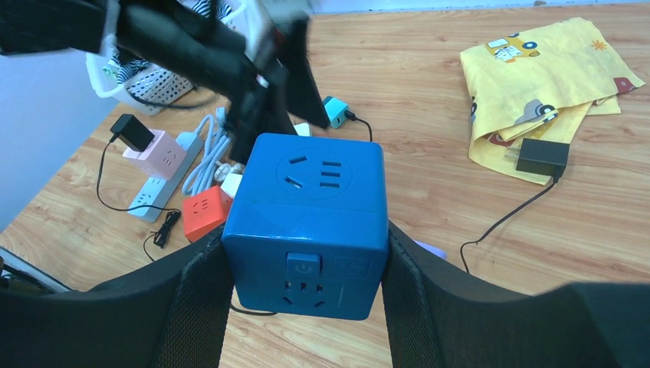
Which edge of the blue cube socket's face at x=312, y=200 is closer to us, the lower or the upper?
lower
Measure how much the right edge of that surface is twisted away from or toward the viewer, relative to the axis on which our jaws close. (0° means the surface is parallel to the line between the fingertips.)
away by 3 degrees
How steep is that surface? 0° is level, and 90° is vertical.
20 degrees
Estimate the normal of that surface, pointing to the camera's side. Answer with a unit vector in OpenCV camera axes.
(0.05, -0.65, -0.75)
